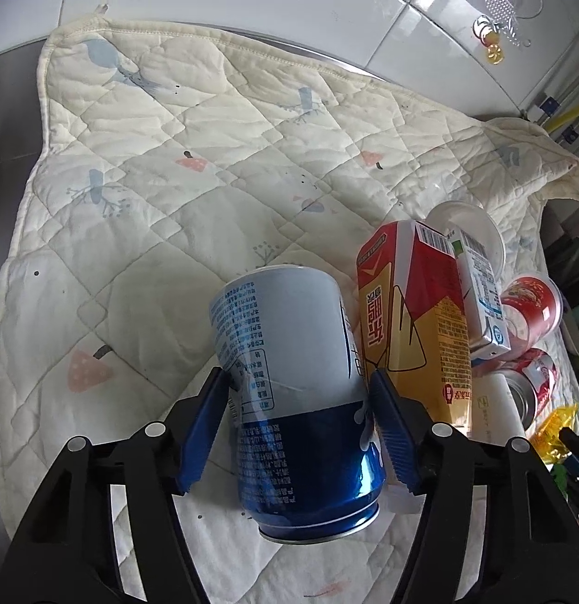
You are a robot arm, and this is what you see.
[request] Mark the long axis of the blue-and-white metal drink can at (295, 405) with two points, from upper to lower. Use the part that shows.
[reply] (272, 265) and (321, 542)
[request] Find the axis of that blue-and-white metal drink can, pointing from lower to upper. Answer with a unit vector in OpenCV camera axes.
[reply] x=-0.16, y=-0.92, z=0.36
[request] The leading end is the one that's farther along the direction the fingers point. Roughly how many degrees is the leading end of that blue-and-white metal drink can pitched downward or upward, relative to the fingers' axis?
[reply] up by 53 degrees
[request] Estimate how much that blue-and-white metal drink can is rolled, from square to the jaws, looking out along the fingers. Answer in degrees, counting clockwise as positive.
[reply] -12
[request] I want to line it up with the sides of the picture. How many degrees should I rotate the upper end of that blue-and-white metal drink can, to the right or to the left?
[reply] turn it right by 10 degrees
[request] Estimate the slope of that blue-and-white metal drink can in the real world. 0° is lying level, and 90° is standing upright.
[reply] 5 degrees
